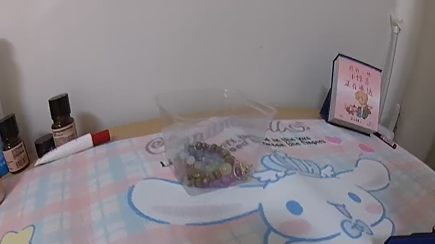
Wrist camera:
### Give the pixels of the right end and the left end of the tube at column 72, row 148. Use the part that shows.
column 110, row 134 and column 35, row 164

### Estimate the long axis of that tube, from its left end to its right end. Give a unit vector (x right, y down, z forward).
x=0.85, y=-0.17, z=0.51

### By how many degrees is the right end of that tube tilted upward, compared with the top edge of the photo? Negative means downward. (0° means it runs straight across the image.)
22

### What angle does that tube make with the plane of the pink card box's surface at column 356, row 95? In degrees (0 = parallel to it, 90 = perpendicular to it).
35 deg

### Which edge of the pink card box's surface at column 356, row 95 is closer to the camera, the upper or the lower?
lower

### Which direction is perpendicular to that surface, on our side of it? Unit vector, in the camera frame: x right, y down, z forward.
x=-0.13, y=-0.15, z=-0.98

